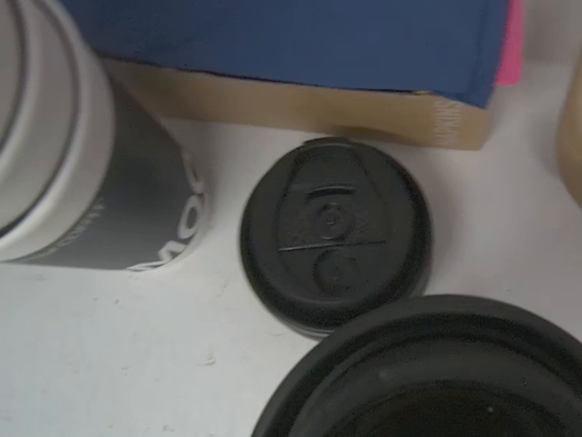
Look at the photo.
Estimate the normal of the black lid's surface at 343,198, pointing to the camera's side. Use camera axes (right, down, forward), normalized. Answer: [-0.14, -0.31, -0.94]
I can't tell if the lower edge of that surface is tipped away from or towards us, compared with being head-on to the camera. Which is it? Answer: towards us
